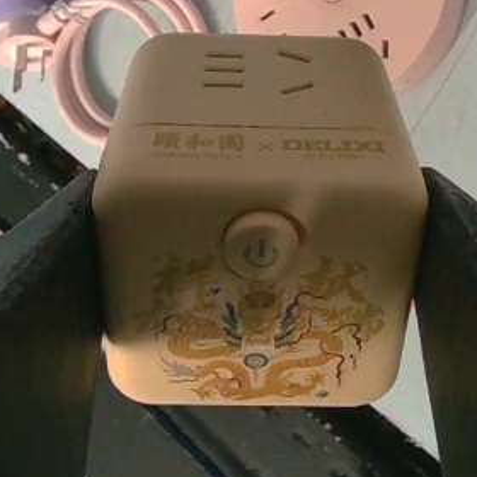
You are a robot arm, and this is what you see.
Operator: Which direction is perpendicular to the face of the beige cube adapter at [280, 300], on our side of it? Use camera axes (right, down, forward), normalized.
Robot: x=0.02, y=0.55, z=-0.84
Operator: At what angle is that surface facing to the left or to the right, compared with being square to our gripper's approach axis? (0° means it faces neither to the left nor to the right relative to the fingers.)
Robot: to the right by 4°
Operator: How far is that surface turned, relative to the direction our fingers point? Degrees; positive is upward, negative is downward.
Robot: 28
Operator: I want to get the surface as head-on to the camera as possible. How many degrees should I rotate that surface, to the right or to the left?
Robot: turn it to the left by 5°
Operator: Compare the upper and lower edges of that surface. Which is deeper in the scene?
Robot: the lower edge
